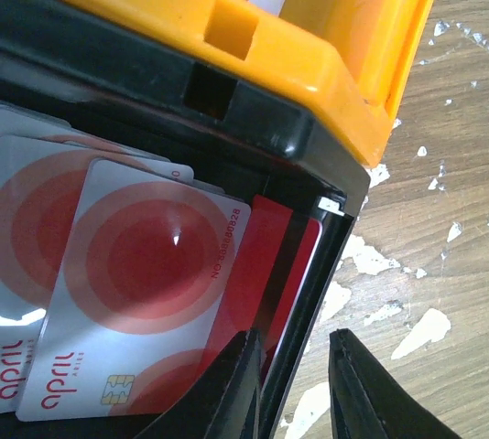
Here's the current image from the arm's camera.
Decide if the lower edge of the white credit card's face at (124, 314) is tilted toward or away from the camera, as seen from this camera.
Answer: Away from the camera.
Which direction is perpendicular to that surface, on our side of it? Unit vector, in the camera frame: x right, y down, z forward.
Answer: x=0.27, y=0.18, z=-0.94
